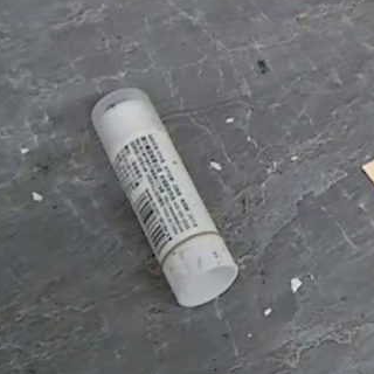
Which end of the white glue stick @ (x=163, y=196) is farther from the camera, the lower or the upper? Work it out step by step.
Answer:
Ends: upper (x=112, y=91); lower (x=212, y=299)
Axis, lower to upper (right, down, forward): x=-0.39, y=-0.75, z=0.53
Result: Upper
